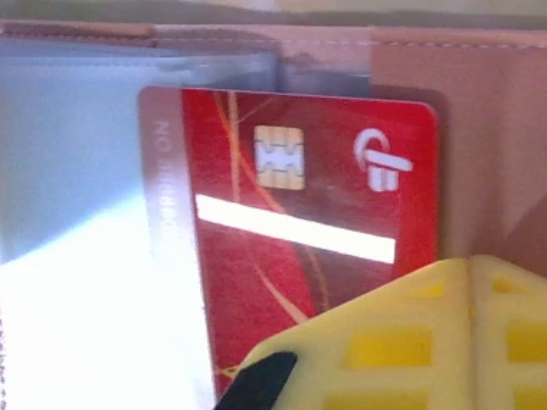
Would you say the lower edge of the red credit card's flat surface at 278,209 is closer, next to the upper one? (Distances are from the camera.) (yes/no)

No

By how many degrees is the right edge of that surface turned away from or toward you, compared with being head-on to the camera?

Toward by 34°

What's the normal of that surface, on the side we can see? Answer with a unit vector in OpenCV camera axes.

x=-0.52, y=0.37, z=-0.77

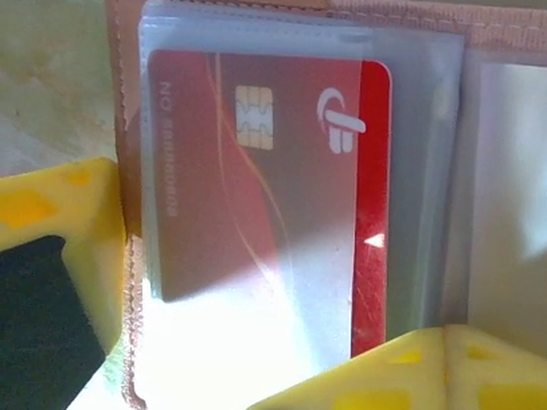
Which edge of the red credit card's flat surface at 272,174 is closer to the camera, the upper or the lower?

Upper

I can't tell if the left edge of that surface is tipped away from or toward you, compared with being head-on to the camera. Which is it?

Away

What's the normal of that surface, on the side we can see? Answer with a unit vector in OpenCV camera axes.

x=-0.63, y=0.26, z=-0.73

